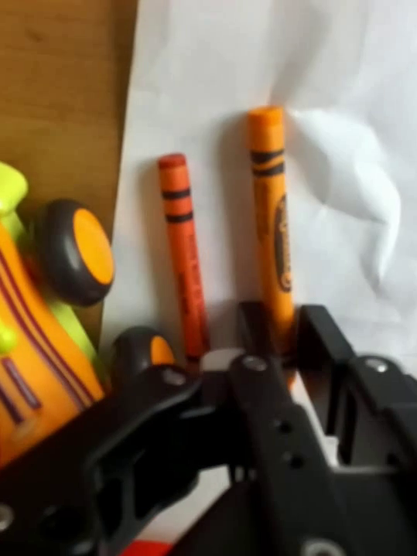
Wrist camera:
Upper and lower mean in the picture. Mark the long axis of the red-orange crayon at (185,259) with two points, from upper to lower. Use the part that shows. (171,154) and (199,362)
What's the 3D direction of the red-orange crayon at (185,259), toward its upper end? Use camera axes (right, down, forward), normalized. (-0.10, -0.89, -0.45)
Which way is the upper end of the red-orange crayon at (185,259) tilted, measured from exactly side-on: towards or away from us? towards
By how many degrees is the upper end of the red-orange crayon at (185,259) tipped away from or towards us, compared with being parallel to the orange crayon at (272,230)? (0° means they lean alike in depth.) towards by 1 degree
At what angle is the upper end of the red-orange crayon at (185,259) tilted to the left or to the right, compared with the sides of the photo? left by 8 degrees
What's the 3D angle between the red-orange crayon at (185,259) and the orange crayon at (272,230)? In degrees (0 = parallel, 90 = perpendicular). 1 degree
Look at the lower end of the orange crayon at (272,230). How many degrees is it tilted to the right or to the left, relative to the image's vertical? right by 4 degrees
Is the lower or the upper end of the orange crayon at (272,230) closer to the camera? upper
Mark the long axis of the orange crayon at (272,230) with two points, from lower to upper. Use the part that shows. (281,350) and (263,106)
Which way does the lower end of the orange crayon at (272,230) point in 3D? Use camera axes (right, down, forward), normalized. (0.12, 0.89, 0.45)
